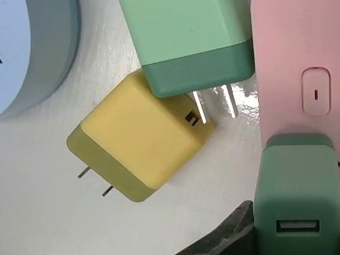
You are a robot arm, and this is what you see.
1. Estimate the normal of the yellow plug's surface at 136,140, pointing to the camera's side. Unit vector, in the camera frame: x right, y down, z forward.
(-0.32, 0.34, -0.88)
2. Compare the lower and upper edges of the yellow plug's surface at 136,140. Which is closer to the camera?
upper
